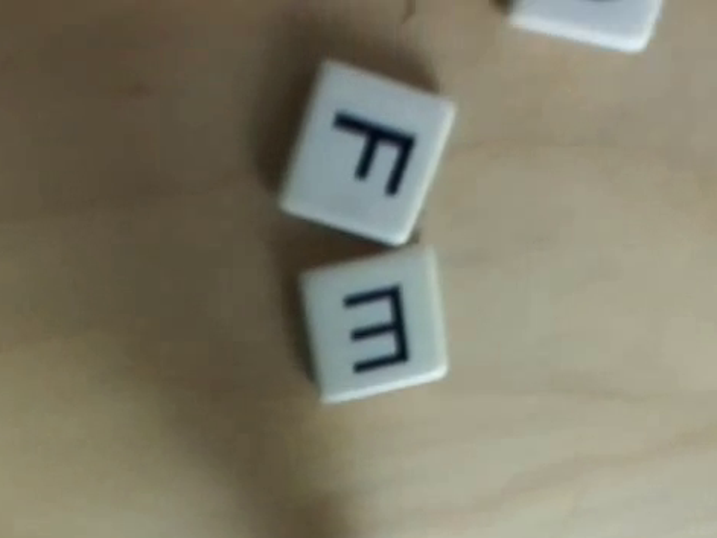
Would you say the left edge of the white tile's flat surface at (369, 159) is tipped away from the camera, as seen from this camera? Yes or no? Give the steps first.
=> Normal (right, down, forward): (0.20, 0.21, -0.96)
Result: No.
